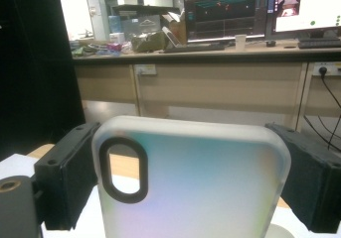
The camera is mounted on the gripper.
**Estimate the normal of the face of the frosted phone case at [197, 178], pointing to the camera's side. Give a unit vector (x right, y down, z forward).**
[-0.07, 0.35, -0.93]

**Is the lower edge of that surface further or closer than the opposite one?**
Further.

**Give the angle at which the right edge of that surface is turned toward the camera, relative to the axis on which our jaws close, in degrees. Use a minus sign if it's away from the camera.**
7

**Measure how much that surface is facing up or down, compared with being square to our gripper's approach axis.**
3 degrees down.

